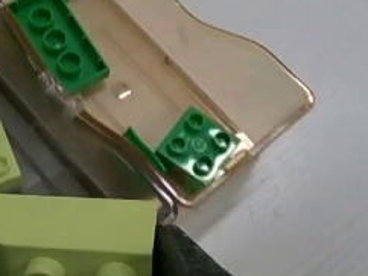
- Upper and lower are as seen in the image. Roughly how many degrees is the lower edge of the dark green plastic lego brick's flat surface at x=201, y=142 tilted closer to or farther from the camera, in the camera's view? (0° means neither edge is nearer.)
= 23° closer.
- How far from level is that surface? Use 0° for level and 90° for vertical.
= 1°.
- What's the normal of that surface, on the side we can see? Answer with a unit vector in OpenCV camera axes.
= [0.16, -0.39, -0.91]
